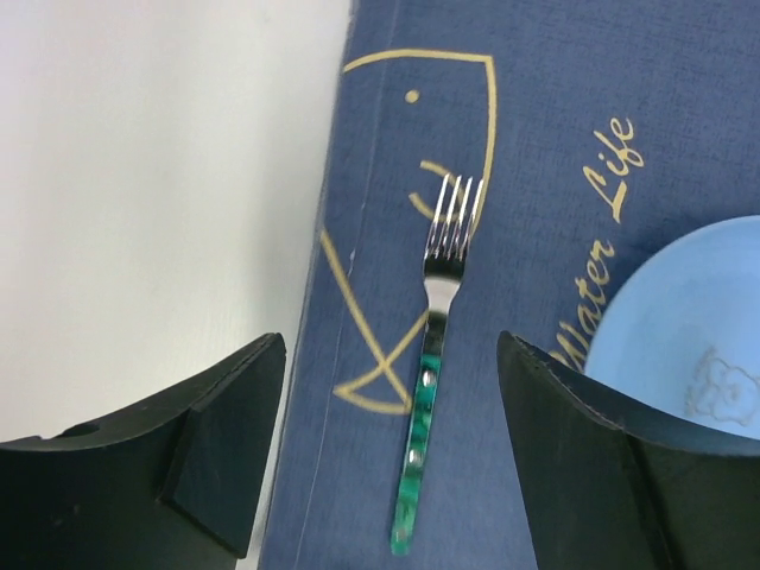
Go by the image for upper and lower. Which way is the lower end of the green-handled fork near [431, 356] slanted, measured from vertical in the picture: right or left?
left

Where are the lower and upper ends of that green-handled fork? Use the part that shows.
[400, 555] and [458, 176]

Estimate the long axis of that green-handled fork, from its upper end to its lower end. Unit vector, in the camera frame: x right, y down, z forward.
(-0.15, 0.99, -0.02)

